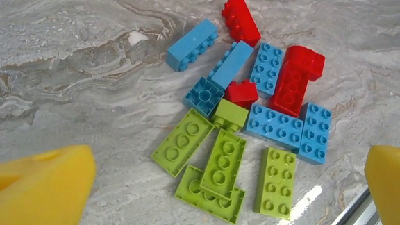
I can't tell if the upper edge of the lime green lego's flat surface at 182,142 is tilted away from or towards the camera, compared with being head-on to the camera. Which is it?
Away from the camera
